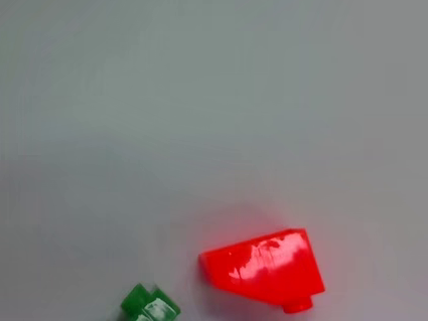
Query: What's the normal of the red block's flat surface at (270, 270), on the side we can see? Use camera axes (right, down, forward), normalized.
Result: x=0.11, y=-0.08, z=-0.99
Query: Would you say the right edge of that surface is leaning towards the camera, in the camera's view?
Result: No.
